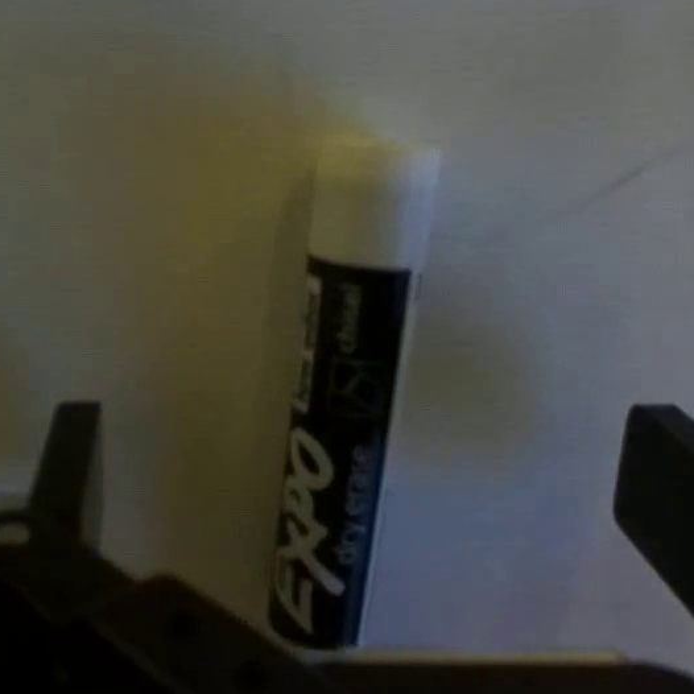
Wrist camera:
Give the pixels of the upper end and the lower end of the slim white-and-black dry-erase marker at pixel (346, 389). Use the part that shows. (386, 141) and (304, 646)
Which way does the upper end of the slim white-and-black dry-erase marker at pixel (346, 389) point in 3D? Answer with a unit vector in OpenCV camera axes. [0.15, -0.96, -0.24]
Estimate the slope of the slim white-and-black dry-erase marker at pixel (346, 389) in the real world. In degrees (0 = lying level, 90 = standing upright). 1°
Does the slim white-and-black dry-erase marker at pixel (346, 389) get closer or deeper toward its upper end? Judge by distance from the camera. closer
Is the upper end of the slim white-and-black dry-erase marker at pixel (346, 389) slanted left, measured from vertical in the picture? no
